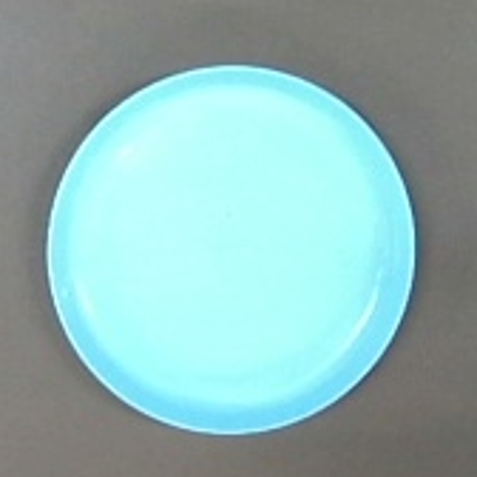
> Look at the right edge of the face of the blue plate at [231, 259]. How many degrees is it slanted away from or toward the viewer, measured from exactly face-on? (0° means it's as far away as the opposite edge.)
1° away from the viewer
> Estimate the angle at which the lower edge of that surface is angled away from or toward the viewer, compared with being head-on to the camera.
7° away from the viewer
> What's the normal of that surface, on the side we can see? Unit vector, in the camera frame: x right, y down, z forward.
x=0.03, y=0.10, z=-0.99
